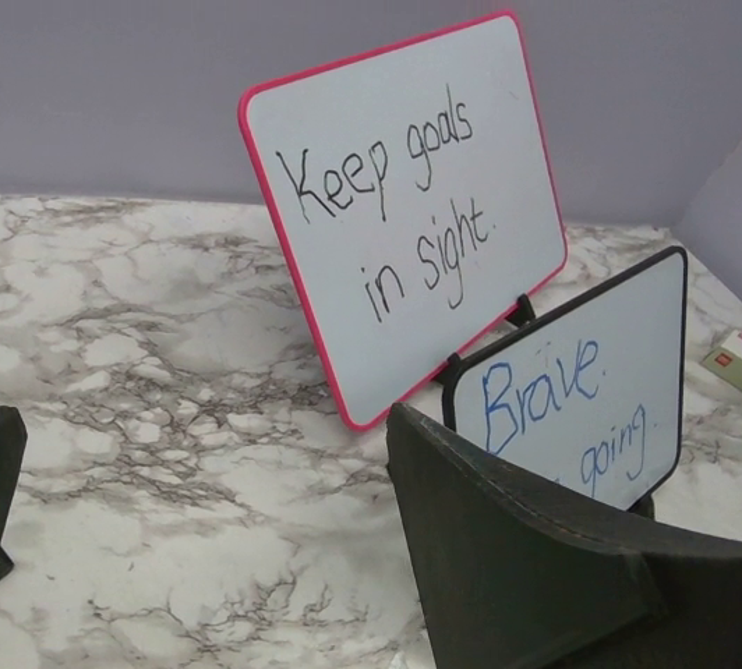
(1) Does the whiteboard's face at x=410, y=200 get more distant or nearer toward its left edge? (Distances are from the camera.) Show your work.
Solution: Normal (right, down, forward): [0.74, 0.01, -0.67]
Result: Nearer.
